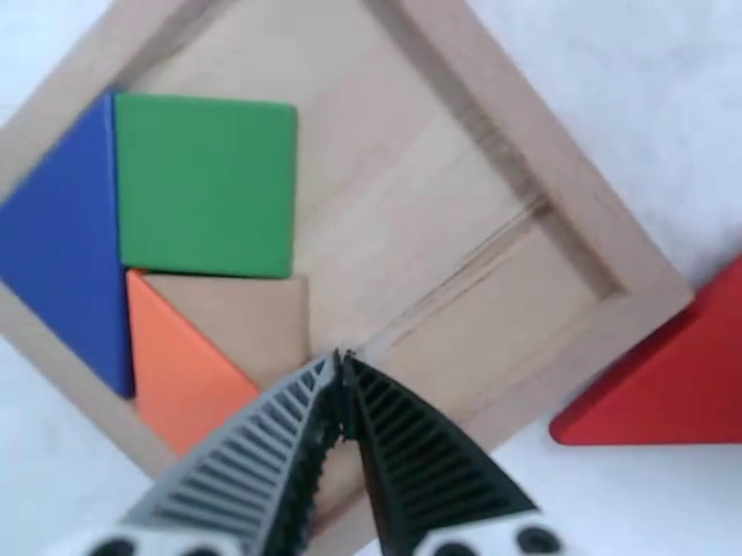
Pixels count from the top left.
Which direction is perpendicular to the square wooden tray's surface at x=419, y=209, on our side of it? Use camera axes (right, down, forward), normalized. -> [-0.06, 0.20, -0.98]
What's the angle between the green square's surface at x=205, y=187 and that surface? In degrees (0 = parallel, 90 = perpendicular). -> 2°
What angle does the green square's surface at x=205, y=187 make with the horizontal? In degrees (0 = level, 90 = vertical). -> 1°
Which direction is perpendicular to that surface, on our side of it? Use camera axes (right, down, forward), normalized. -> [-0.03, 0.21, -0.98]
